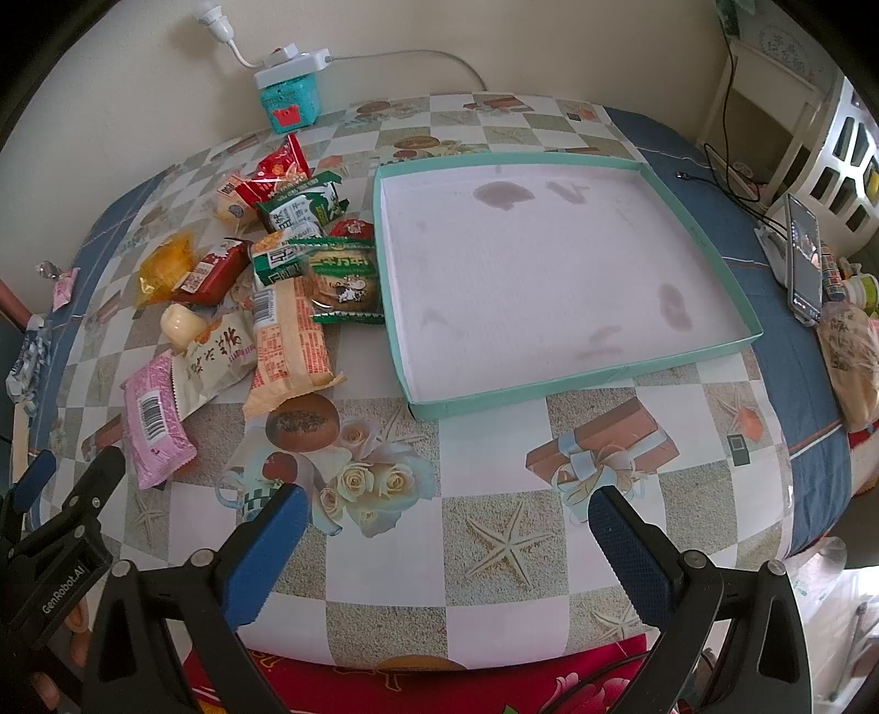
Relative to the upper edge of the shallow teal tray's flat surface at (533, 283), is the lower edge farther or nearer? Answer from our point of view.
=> Nearer
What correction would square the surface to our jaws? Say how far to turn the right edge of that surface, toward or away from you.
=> Turn it 2° away from me
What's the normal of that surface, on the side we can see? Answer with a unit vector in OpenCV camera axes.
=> x=-0.05, y=-0.45, z=-0.89
